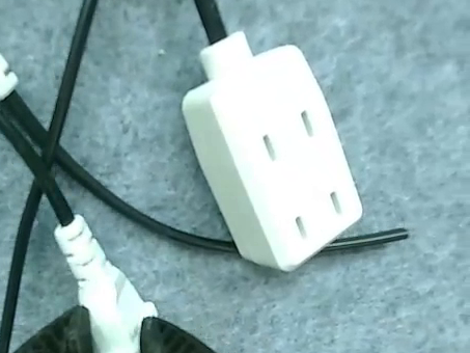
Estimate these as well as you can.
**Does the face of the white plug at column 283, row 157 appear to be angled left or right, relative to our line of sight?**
right

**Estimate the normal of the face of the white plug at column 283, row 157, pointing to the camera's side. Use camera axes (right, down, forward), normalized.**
x=0.45, y=0.05, z=-0.89

